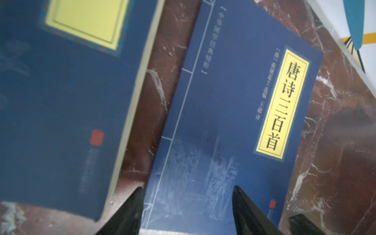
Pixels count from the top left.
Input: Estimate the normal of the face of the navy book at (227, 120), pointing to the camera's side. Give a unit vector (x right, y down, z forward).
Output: x=0.26, y=0.11, z=-0.96
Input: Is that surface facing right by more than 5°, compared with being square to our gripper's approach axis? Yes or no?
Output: yes
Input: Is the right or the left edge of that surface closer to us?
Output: the left edge
